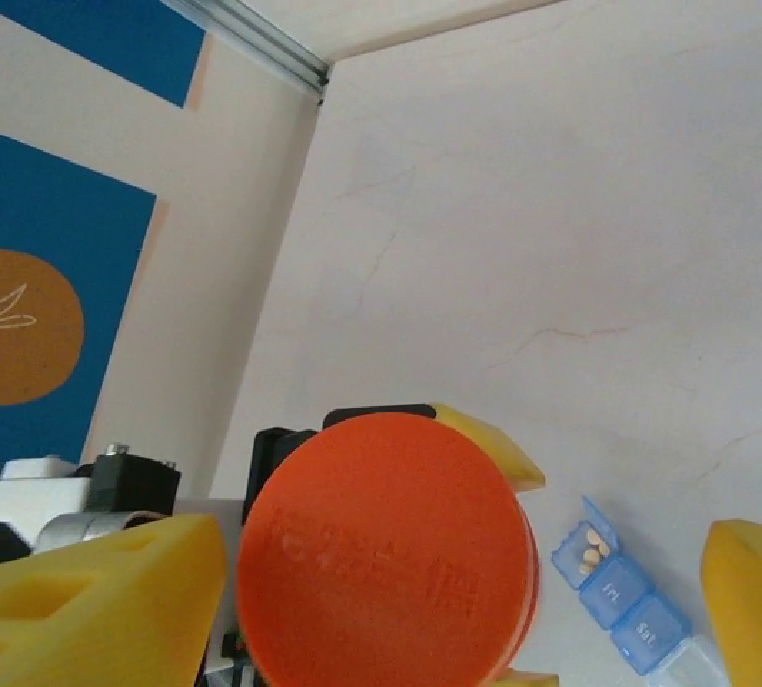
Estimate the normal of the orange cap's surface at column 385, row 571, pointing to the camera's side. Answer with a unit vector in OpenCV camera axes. [-0.24, -0.43, -0.87]
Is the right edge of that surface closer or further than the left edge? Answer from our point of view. closer
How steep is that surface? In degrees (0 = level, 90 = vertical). 33 degrees
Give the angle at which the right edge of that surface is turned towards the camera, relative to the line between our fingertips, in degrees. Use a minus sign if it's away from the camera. 7
